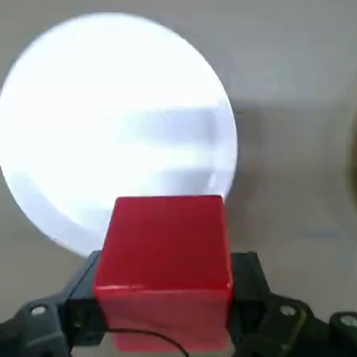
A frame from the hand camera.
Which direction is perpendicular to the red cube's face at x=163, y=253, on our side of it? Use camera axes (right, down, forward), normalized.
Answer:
[-0.04, -0.81, -0.58]
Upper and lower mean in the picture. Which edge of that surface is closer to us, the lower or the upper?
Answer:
The lower edge.
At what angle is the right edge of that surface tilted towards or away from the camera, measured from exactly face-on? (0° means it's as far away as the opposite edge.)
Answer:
6° towards the camera.
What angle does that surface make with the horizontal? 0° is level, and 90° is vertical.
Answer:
67°.
